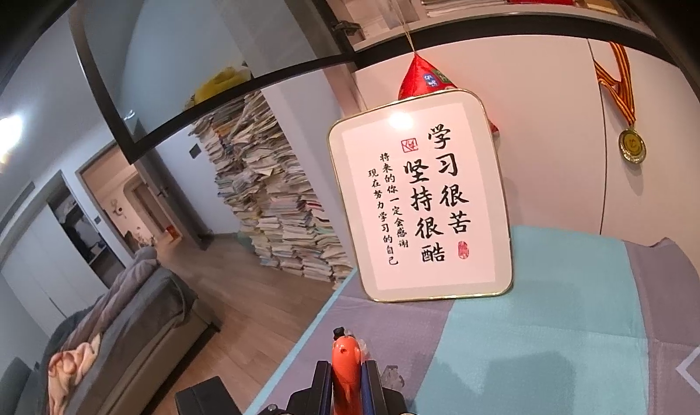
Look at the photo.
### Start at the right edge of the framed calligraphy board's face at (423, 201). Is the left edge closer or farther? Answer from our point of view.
farther

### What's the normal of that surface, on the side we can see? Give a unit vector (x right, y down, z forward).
x=-0.42, y=0.08, z=-0.90

